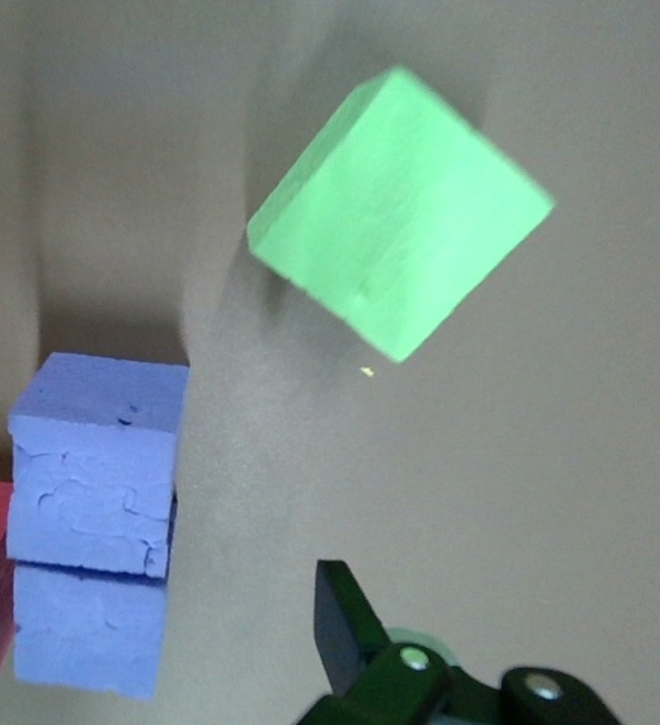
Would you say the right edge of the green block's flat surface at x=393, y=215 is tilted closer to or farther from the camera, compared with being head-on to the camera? farther from the camera
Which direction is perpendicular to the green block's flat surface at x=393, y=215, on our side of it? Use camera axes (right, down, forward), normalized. x=0.17, y=0.37, z=-0.91
